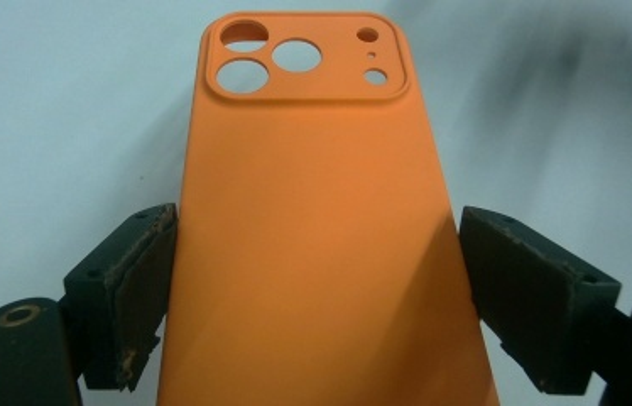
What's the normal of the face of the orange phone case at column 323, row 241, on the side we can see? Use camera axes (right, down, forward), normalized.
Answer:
x=0.13, y=-0.44, z=-0.89
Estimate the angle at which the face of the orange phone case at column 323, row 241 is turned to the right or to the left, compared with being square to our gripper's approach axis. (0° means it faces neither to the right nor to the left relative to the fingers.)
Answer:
4 degrees to the right
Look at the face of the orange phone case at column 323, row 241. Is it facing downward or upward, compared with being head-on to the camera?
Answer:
upward
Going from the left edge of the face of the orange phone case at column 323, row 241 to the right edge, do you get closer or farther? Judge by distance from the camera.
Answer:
farther
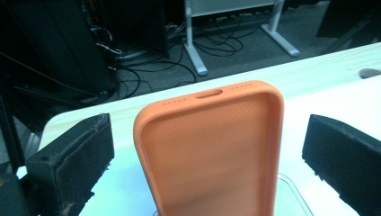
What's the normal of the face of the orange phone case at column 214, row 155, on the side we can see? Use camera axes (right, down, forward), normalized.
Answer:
x=0.18, y=0.46, z=-0.87
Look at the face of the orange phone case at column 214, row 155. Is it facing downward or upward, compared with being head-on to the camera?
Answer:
downward
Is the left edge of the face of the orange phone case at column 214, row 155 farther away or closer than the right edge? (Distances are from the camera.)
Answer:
closer
